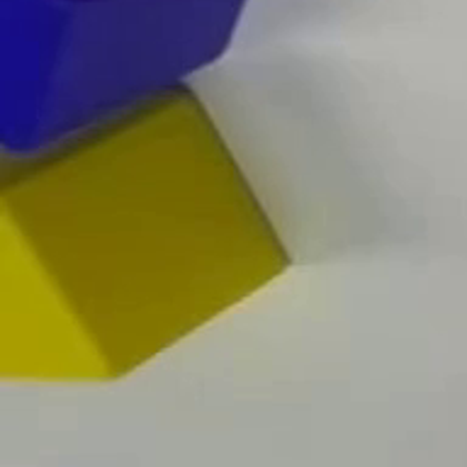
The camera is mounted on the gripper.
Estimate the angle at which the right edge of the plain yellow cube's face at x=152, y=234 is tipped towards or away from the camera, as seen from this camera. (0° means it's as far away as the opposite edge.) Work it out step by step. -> Normal (right, down, forward): [0.65, -0.01, -0.76]
Result: away from the camera by 39°
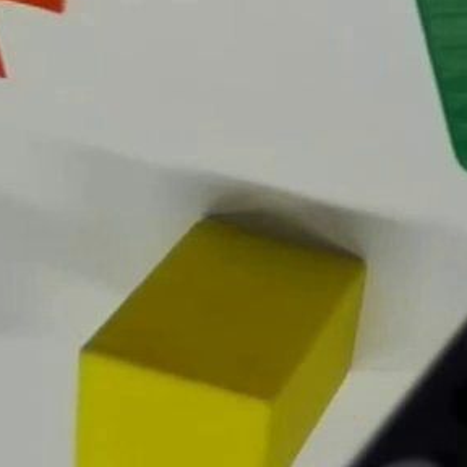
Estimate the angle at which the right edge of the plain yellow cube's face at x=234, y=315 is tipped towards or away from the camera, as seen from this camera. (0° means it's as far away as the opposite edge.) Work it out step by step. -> Normal (right, down, forward): [0.01, -0.70, -0.71]
Result: 0°
